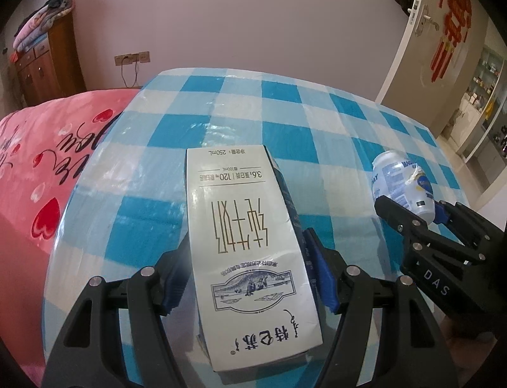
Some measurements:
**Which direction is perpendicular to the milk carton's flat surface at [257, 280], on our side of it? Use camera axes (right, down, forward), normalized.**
(0.07, -0.62, -0.78)

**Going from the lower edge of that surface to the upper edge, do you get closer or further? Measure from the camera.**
Further

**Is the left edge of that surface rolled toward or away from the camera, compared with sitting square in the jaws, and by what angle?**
Toward the camera by 2 deg

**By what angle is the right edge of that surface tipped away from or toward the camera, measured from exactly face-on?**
Away from the camera by 5 deg

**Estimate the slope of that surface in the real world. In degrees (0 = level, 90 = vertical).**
7 deg

